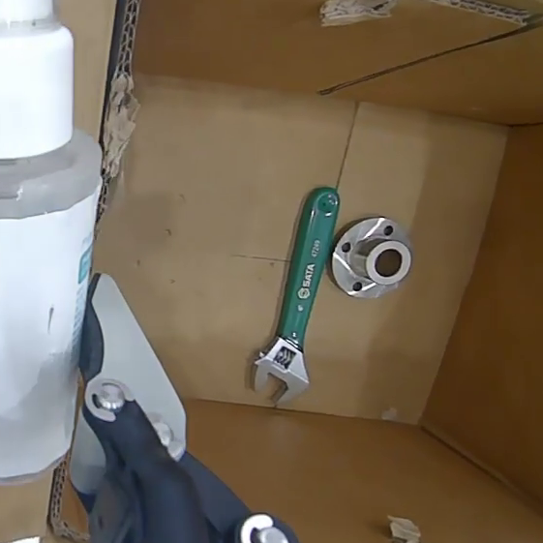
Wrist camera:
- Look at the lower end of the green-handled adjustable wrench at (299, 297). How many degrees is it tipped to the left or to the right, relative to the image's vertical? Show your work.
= Ends: lower (273, 403); upper (325, 186)
Result: 13 degrees left
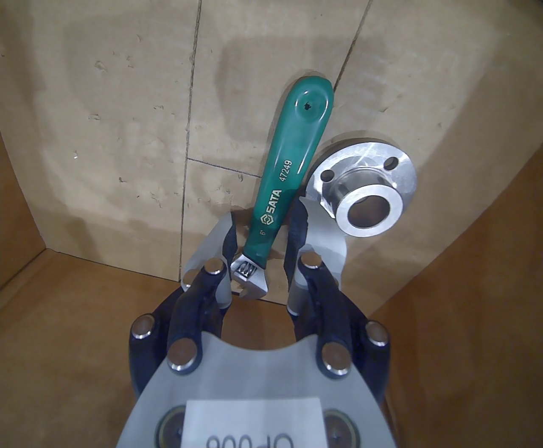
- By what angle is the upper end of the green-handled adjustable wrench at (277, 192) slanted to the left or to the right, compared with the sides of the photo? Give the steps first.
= Ends: upper (319, 76); lower (238, 295)
Result: 20 degrees right
